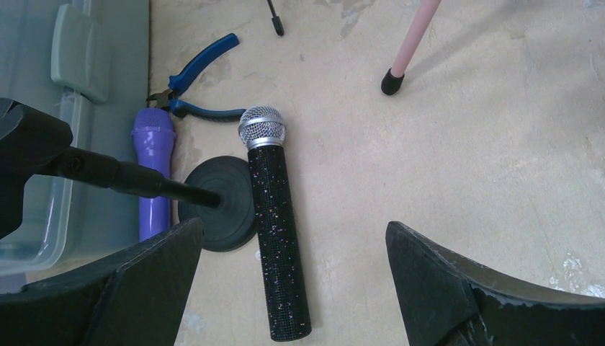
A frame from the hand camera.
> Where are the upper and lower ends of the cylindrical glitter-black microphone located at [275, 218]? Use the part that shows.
[259, 106] and [292, 340]
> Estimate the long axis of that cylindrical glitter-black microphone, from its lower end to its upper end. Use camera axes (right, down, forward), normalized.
[-0.16, -0.96, 0.23]
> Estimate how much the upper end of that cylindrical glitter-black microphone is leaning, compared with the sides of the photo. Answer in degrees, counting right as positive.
-8
